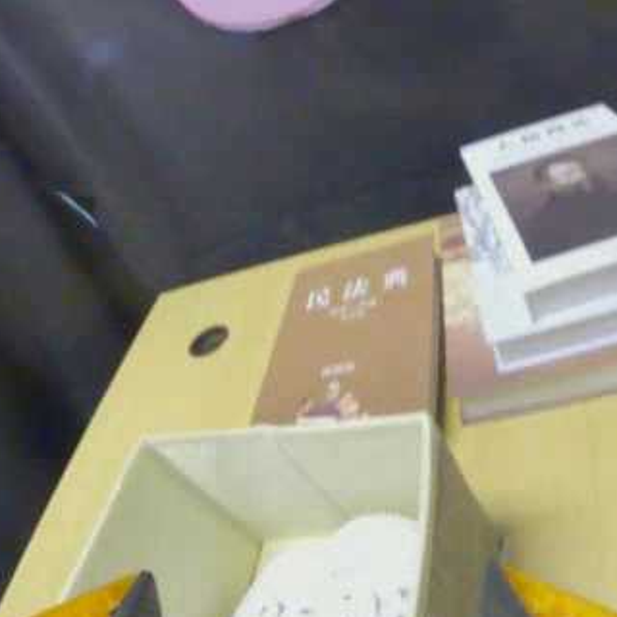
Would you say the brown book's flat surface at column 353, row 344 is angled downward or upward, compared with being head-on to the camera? Up
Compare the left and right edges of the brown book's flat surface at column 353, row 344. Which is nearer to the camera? Right
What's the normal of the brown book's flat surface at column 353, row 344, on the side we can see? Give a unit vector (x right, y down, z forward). [-0.49, -0.69, -0.54]
